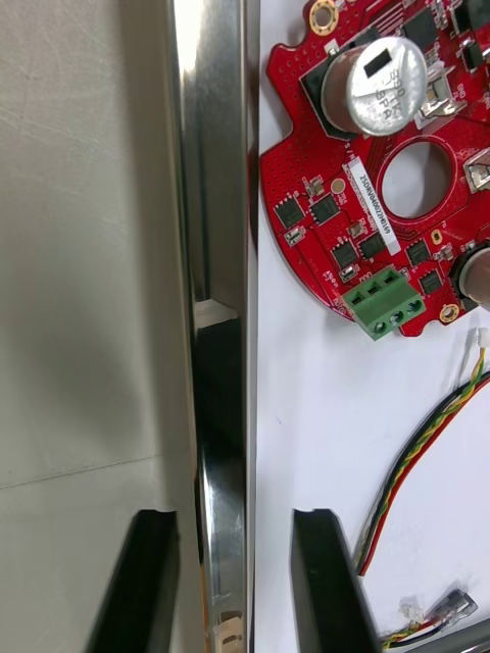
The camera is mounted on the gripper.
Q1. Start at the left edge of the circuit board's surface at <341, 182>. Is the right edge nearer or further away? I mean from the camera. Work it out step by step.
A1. Normal (right, down, forward): [0.23, 0.39, -0.89]
Result: Further away

